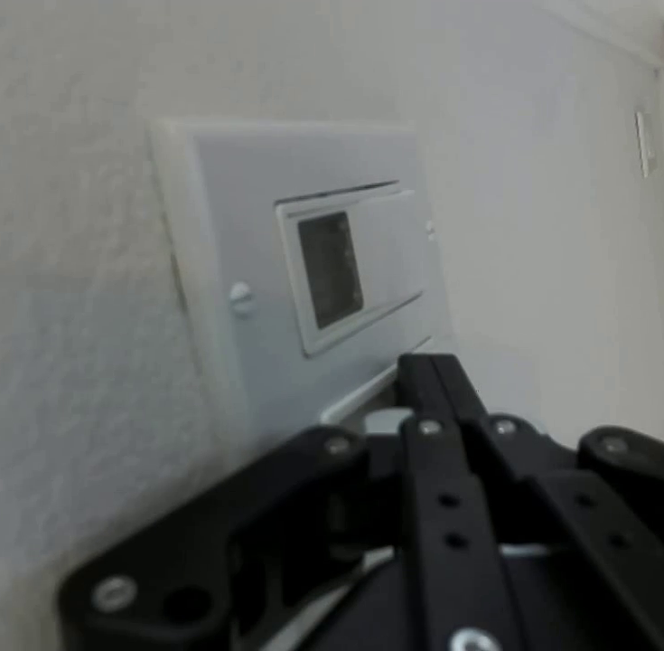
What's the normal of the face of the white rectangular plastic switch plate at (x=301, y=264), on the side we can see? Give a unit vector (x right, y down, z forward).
(0.84, -0.08, -0.54)
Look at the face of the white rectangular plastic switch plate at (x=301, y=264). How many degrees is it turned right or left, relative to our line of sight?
Right by 55°
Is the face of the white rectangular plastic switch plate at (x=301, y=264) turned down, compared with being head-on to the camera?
No
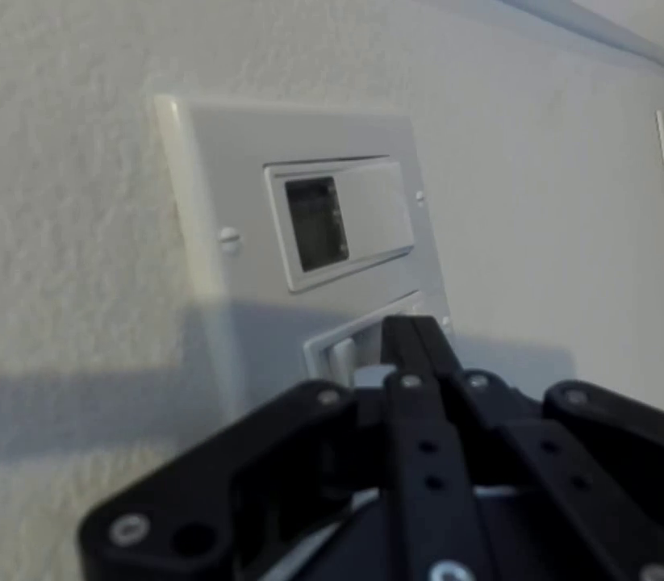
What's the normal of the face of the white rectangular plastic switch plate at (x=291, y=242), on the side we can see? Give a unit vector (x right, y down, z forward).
(0.79, -0.10, -0.61)
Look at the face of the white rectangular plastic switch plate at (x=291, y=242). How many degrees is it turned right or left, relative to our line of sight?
Right by 49°
